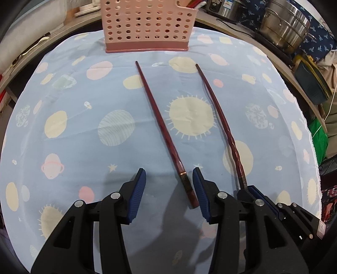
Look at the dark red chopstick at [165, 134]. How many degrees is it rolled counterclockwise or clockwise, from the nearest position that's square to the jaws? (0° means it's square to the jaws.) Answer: 26° counterclockwise
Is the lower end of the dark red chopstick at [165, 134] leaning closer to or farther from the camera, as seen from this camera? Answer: Closer to the camera
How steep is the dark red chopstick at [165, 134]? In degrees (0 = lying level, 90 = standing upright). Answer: 0°
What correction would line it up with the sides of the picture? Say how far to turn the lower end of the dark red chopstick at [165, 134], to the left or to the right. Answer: Turn it 23° to the left
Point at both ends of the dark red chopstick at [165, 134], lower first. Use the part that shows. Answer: [196, 207] and [135, 61]
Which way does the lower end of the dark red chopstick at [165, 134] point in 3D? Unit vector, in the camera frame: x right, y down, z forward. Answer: (0.36, 0.87, -0.34)
